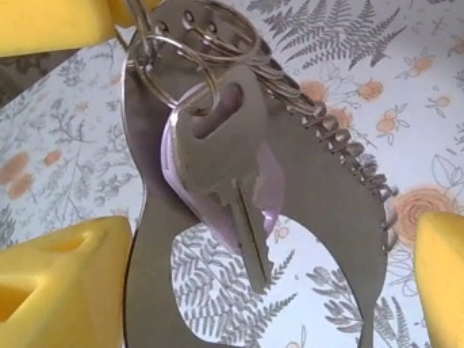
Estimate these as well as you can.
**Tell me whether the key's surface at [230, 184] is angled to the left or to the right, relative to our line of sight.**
right

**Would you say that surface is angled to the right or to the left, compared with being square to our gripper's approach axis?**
right

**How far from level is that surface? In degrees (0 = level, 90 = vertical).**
90°

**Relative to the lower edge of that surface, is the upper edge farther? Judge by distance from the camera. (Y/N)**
N

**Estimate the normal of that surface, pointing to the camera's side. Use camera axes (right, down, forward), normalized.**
[0.56, 0.42, -0.72]

